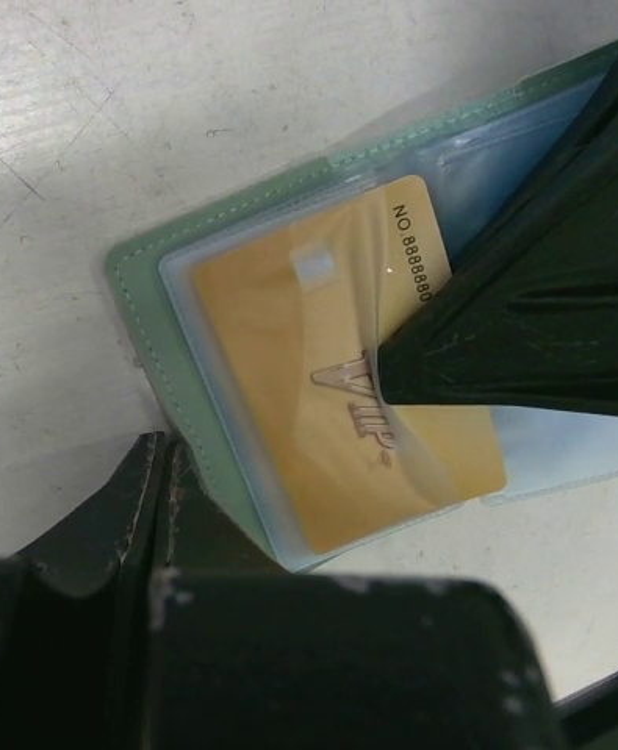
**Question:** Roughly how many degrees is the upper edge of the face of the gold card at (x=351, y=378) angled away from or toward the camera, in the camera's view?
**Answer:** toward the camera by 17°

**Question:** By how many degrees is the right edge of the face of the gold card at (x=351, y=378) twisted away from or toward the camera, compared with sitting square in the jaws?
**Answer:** away from the camera by 1°

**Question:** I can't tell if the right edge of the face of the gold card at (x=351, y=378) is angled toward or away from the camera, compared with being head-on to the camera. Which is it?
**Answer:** away from the camera

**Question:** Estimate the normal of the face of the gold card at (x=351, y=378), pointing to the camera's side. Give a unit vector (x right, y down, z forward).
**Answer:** x=0.19, y=0.28, z=-0.94

